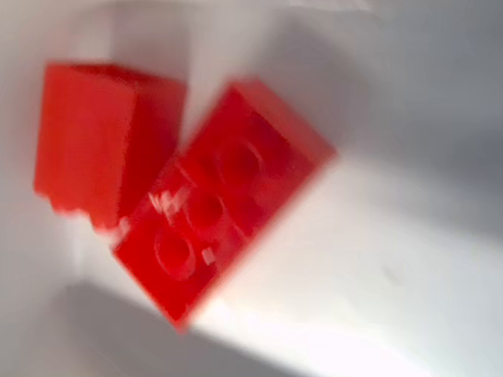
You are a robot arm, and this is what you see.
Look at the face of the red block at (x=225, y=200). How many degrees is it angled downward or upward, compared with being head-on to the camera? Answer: downward by 8 degrees
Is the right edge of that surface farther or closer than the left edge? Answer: closer
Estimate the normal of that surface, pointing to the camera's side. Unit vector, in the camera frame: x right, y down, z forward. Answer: x=-0.34, y=0.10, z=-0.93
